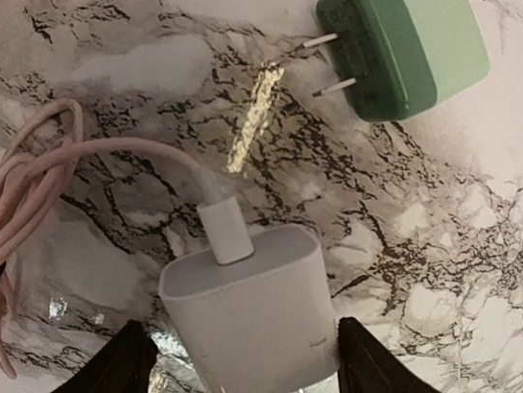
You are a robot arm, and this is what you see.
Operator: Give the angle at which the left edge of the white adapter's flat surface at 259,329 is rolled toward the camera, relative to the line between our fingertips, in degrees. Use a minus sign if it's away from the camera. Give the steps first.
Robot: Normal (right, down, forward): [0.17, 0.11, -0.98]
Line between the fingertips: [1.00, -0.02, 0.05]
Result: 7
